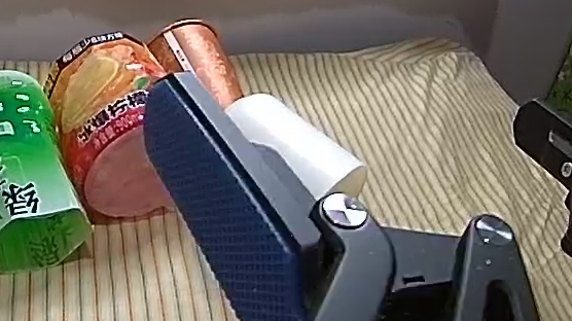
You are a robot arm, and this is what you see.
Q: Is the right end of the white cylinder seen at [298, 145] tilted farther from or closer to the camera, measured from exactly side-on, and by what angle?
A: 24 degrees closer.
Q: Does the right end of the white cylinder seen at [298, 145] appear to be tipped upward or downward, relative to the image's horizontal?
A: Down.
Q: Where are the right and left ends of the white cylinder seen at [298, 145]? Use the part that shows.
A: [359, 192] and [235, 97]
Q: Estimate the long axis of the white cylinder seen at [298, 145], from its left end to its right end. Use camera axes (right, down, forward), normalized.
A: x=0.72, y=0.57, z=-0.40
